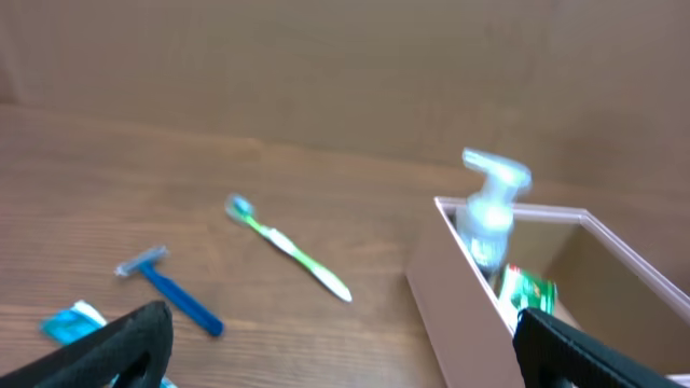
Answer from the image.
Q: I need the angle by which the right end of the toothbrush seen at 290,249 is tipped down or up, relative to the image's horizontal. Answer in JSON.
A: {"direction": "down", "degrees": 37}
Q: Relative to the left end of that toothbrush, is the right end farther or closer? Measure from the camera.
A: Closer.
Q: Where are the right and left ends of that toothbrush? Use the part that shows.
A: 353,297 and 225,200
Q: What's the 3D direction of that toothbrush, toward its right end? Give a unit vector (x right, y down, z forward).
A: [0.75, 0.42, -0.51]
